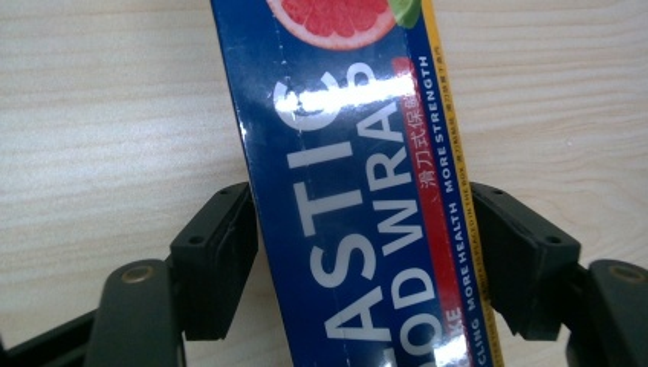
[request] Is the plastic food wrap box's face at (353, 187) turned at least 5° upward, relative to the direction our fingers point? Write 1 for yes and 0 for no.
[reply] 1
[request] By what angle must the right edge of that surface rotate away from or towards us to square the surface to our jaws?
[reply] Turn it towards us by 11°.
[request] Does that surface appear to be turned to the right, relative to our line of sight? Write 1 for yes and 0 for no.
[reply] 1
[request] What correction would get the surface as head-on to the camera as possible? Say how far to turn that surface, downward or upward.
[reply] 0°.
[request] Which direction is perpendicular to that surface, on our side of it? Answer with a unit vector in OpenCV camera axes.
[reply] x=0.20, y=0.00, z=-0.98
